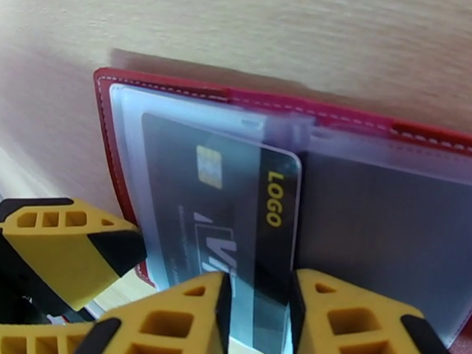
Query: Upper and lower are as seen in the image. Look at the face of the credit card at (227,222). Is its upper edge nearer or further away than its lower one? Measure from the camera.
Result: nearer
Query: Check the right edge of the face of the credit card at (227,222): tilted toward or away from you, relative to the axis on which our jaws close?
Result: toward me
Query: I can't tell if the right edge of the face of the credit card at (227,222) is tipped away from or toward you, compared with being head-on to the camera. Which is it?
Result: toward me
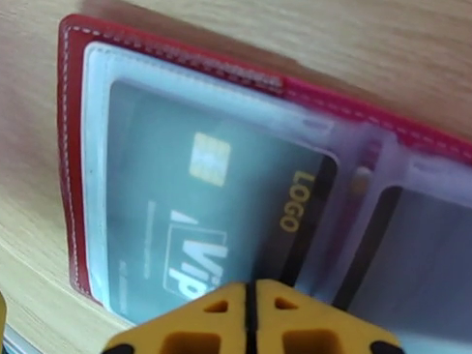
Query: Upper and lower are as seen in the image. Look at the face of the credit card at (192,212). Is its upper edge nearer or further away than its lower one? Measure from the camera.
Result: nearer
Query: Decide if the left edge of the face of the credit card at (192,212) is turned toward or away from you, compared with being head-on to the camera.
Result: away from me
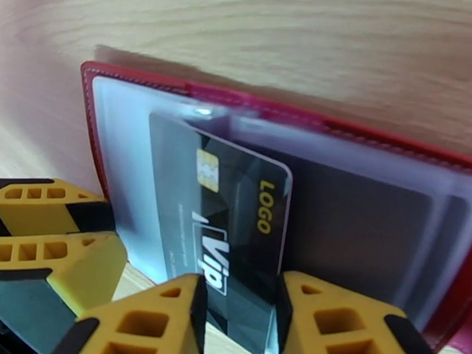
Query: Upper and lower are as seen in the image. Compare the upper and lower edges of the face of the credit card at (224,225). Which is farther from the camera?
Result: the lower edge
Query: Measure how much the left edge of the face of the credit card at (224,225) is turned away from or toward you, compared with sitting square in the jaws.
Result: 39° away from me
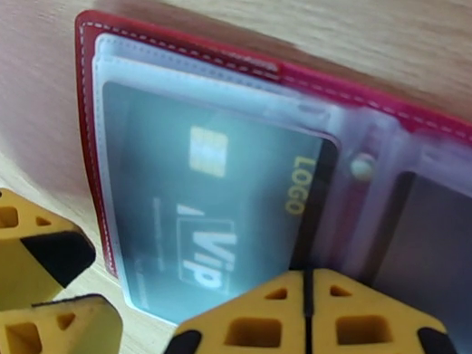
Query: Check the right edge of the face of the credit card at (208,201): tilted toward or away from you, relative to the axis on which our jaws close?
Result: toward me
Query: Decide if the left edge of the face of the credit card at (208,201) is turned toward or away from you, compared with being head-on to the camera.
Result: away from me
